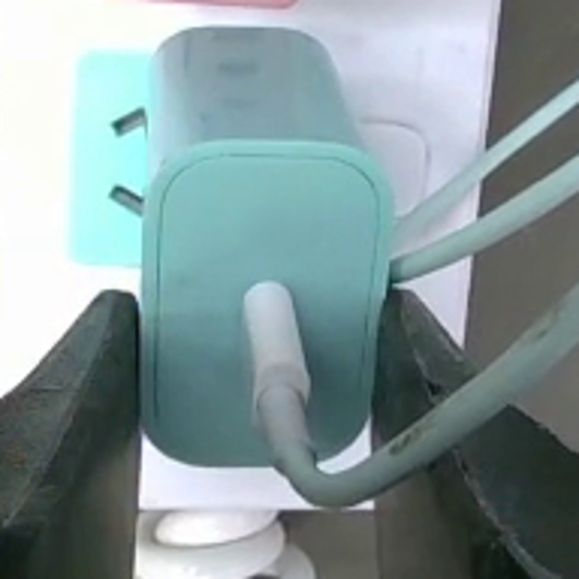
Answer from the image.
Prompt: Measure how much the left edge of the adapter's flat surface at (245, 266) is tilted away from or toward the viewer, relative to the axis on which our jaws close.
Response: toward the viewer by 2 degrees

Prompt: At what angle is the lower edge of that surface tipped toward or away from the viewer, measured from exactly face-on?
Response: away from the viewer by 22 degrees

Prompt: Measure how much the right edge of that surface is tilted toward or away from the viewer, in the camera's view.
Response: away from the viewer by 1 degree

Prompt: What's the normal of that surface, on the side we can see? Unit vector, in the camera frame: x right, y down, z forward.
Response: x=0.04, y=0.39, z=-0.92

